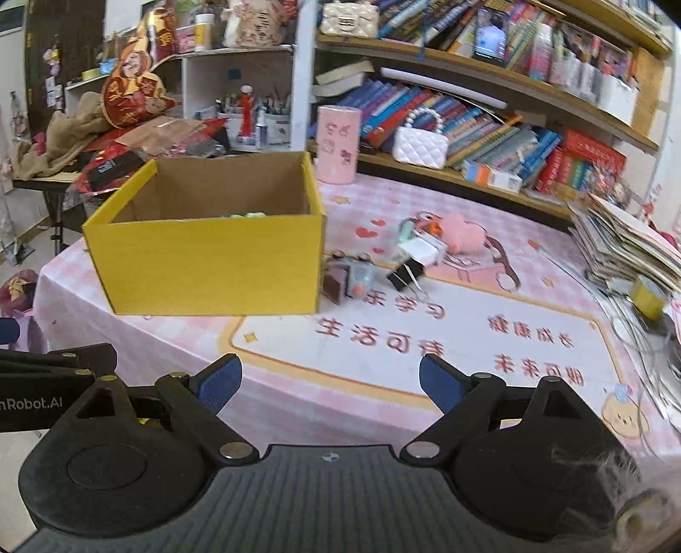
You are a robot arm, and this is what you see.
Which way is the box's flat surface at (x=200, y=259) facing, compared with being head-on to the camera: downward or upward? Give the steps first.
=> Normal (right, down, forward): (0.13, 0.61, -0.78)
Result: Downward
